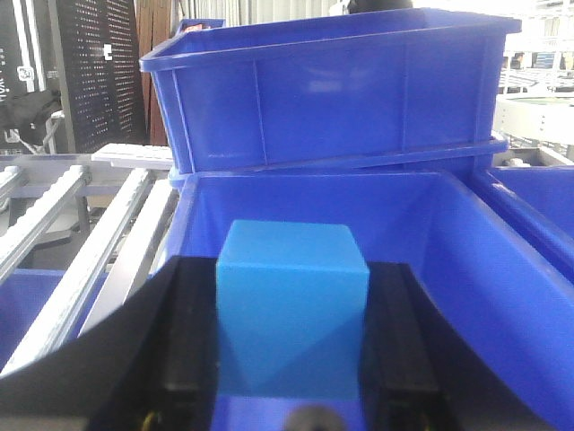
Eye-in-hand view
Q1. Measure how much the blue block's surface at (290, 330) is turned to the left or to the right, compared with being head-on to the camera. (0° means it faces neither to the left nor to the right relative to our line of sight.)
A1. 0°

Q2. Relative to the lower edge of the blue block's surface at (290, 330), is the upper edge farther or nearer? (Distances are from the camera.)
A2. Nearer

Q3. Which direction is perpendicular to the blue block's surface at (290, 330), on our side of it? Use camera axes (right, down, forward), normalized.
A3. x=-0.01, y=0.34, z=-0.94

